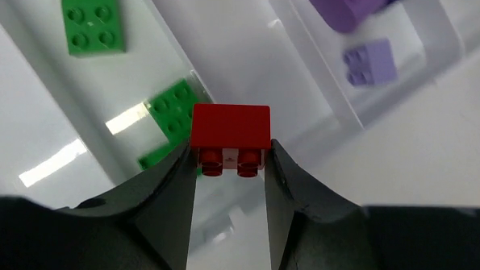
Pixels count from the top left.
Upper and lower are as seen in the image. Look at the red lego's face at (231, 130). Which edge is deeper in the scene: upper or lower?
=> Upper
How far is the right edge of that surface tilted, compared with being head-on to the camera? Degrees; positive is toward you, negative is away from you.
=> -1
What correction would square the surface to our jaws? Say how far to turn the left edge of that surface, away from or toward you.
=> Turn it away from me by 3°
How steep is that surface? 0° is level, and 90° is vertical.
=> 26°
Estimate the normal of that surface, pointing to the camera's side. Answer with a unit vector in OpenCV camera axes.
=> x=0.04, y=-0.28, z=-0.96
